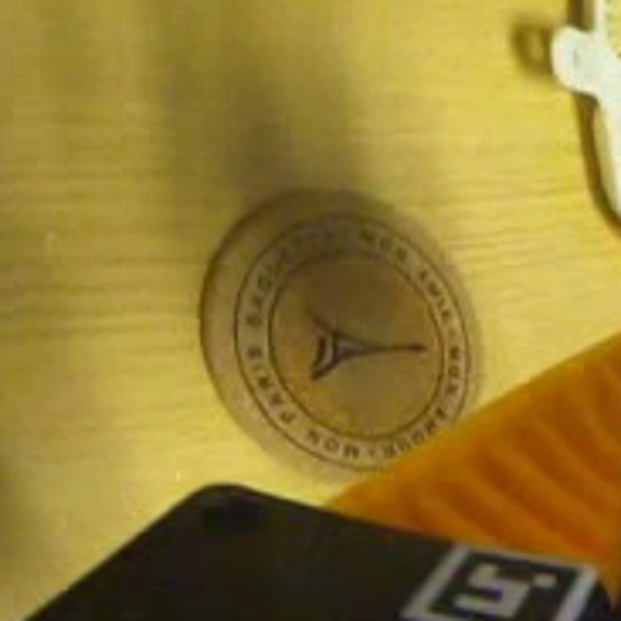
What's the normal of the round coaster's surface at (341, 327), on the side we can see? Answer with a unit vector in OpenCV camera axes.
x=0.56, y=-0.04, z=-0.83
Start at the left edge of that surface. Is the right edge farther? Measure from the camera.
yes
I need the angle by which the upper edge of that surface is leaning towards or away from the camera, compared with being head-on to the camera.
2° away from the camera
